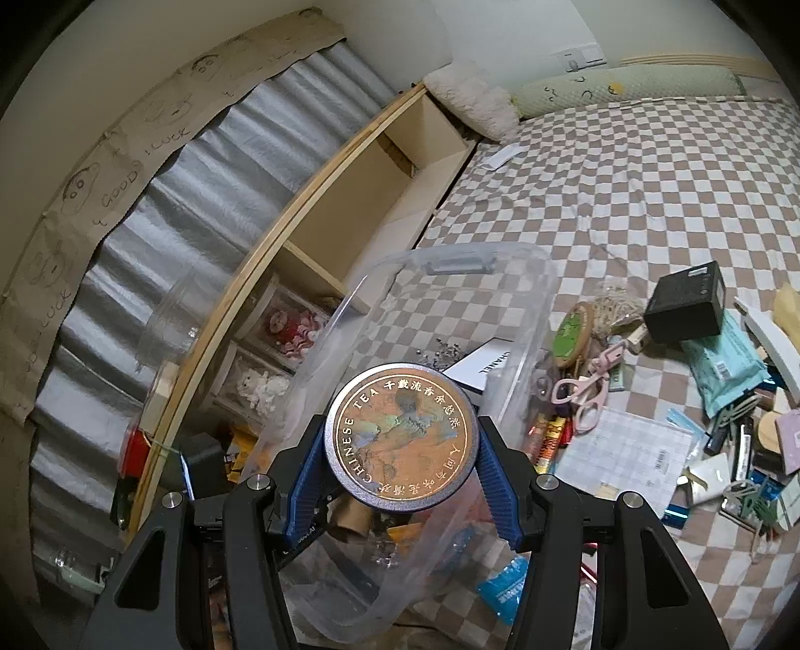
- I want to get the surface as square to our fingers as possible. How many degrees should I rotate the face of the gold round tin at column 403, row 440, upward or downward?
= turn it down by 44 degrees
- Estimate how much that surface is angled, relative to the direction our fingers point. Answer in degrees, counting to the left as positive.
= -1
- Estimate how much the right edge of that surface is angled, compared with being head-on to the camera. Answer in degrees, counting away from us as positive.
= 1
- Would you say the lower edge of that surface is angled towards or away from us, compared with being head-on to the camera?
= towards
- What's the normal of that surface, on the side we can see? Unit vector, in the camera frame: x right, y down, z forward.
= [0.01, -0.54, -0.84]
